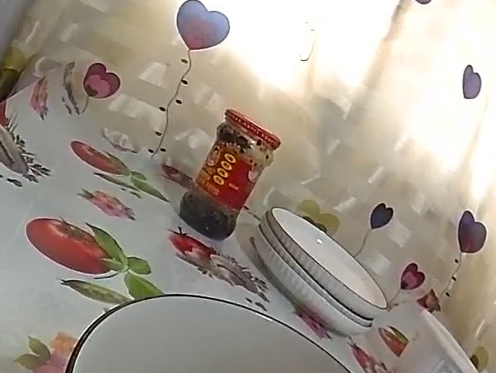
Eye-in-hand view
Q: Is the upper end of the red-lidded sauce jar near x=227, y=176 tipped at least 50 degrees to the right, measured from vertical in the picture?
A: no
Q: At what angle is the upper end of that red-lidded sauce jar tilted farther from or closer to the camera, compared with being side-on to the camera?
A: 10 degrees closer
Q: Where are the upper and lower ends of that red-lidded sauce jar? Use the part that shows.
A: x=253, y=120 and x=198, y=232
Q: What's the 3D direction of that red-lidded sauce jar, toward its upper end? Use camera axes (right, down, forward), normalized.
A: (0.50, -0.85, -0.16)
